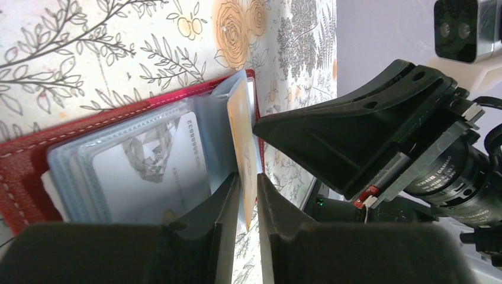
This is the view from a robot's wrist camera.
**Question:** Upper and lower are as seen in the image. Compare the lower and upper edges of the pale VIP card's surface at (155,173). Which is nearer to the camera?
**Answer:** Upper

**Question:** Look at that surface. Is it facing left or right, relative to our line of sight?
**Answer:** Right

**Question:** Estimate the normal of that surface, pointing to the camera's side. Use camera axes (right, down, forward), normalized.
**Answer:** x=0.89, y=0.08, z=-0.45

